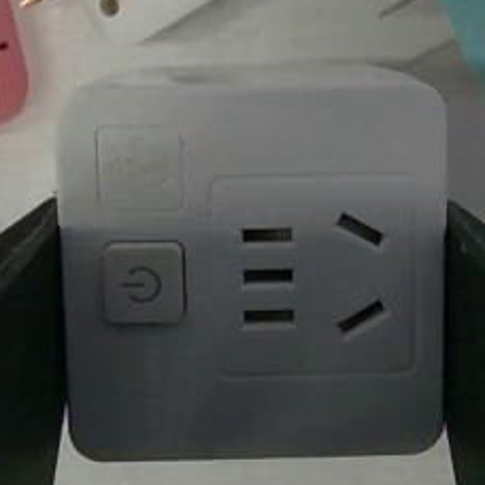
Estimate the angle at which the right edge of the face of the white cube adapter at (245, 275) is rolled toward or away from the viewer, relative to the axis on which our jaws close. 0 degrees
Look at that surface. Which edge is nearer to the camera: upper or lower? The upper edge
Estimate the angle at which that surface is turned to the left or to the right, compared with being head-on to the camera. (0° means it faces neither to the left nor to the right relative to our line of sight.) To the left by 1 degree
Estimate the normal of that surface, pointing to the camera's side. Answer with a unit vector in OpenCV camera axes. (-0.02, 0.21, -0.98)
